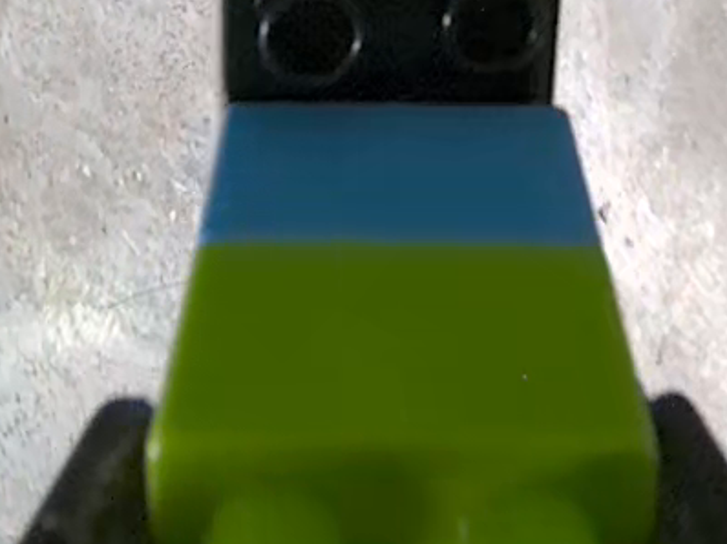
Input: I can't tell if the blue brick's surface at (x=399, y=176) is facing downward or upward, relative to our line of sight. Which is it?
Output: Upward.
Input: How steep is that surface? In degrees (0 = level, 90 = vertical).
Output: 76 deg.
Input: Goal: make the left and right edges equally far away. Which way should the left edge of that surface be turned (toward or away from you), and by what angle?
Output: Turn it away from me by 1 deg.
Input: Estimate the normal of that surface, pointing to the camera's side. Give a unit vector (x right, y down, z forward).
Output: x=0.00, y=-0.80, z=-0.60
